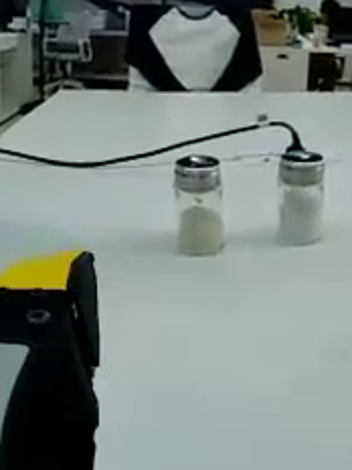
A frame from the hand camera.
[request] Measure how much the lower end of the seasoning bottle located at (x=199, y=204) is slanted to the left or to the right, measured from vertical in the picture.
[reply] 3 deg right
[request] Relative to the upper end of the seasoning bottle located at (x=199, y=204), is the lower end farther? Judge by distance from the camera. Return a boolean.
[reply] True
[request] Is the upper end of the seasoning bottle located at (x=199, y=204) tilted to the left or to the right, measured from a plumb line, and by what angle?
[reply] 0 deg
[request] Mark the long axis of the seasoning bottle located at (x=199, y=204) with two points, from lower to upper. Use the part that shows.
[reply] (x=202, y=254) and (x=197, y=155)
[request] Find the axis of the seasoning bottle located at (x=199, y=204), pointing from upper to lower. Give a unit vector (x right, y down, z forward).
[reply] x=0.05, y=0.89, z=0.44
